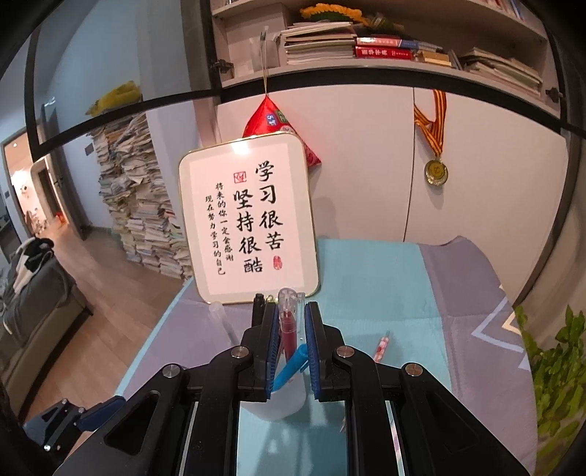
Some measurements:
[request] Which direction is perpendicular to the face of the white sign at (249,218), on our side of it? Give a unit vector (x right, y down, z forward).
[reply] (-0.02, 0.14, -0.99)
